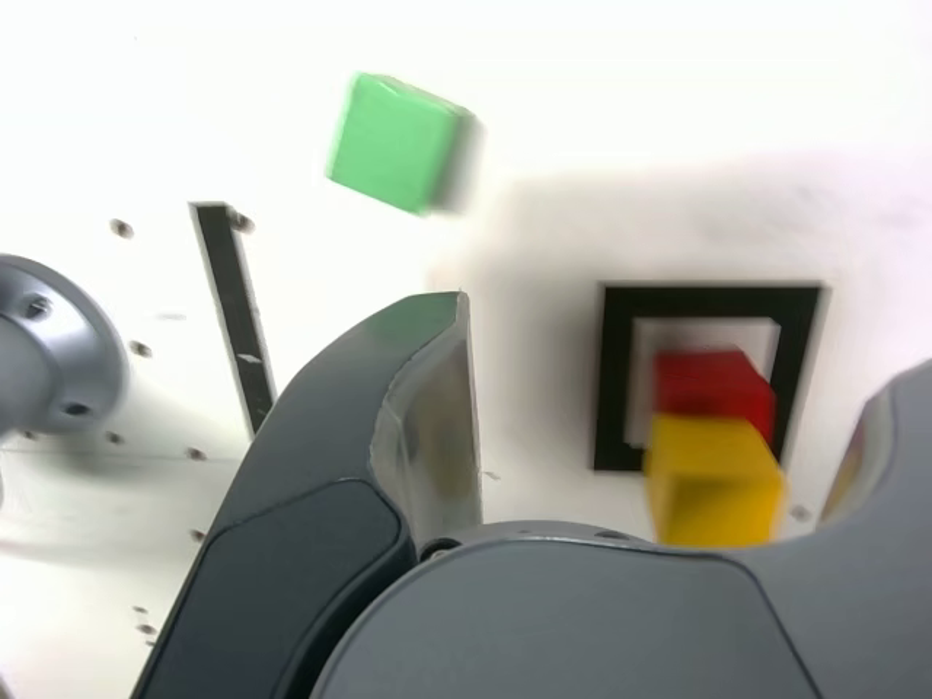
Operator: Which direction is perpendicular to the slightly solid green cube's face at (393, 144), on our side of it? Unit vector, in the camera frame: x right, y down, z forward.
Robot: [-0.12, 0.42, -0.90]
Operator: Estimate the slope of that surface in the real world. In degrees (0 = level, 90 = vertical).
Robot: 1°
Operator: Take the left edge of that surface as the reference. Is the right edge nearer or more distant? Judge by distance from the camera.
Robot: nearer
